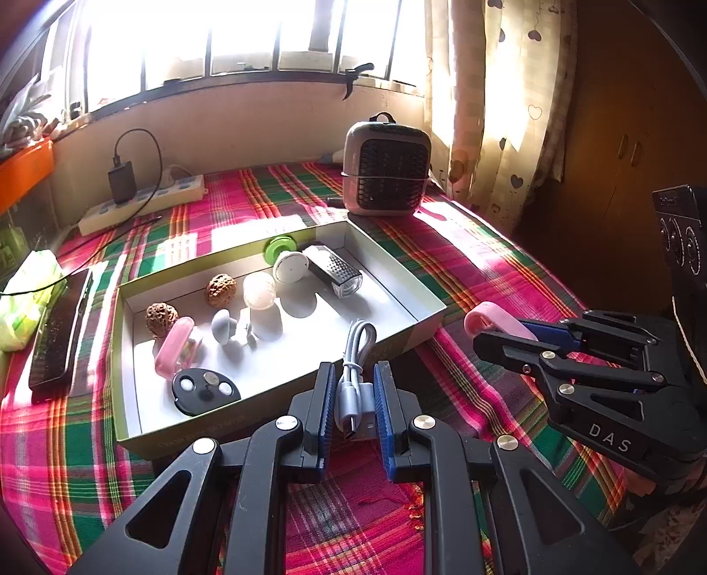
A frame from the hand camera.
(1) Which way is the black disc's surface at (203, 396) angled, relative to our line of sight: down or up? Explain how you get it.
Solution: Normal (right, down, forward): [0.57, -0.79, -0.23]
Result: up
